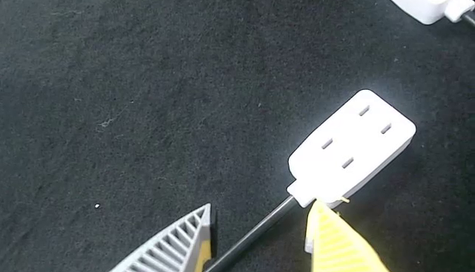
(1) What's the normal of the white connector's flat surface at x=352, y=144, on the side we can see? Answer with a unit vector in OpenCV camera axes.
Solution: x=-0.23, y=-0.34, z=-0.91
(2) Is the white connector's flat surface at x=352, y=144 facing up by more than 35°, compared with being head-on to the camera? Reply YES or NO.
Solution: NO
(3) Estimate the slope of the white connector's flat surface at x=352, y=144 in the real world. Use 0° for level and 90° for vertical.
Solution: 3°
